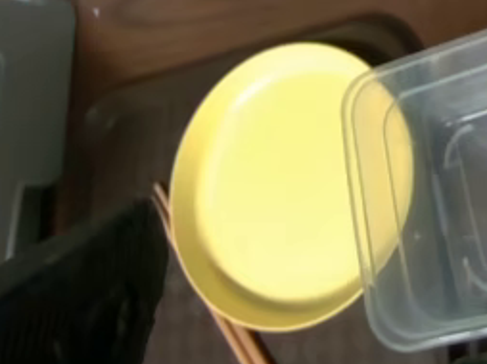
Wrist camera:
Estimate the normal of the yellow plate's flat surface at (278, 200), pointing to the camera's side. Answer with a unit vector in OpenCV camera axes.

[-0.61, -0.10, -0.79]

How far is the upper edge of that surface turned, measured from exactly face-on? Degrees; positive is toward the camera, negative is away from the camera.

-5

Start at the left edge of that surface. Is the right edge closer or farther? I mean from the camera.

closer

